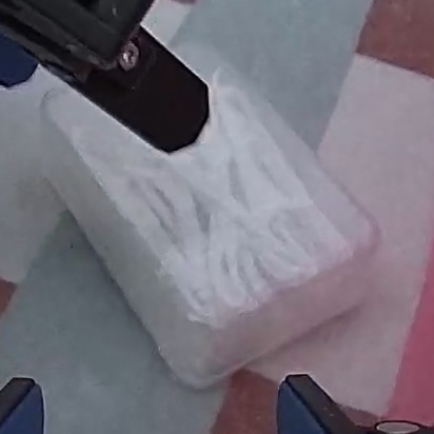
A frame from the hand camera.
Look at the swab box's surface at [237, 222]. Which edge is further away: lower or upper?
Upper
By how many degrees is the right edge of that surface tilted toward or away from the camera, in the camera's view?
8 deg away
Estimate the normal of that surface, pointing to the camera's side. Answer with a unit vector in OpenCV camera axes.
(0.09, -0.56, -0.83)
